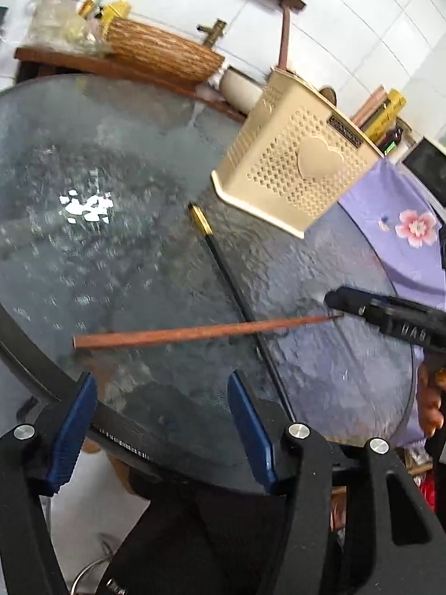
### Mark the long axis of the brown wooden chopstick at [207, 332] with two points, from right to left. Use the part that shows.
[341, 316] and [73, 344]

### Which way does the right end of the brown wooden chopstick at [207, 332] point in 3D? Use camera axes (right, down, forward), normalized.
x=0.76, y=-0.01, z=0.65

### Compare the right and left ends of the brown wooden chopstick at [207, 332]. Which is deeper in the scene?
The right end.

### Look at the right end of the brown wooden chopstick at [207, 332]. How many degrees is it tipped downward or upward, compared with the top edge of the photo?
6° upward.

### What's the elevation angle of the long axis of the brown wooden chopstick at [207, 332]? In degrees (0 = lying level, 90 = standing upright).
1°.

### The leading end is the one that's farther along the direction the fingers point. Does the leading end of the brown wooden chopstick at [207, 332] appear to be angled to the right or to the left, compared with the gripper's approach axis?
To the right.

